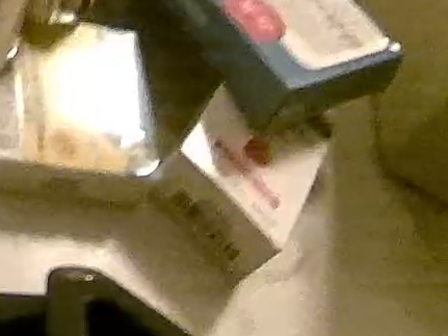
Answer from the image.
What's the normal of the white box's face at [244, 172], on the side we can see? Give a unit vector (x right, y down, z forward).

(0.57, -0.49, -0.66)

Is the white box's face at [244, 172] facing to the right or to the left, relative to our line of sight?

Right

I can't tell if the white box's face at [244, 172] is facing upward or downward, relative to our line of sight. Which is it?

Up

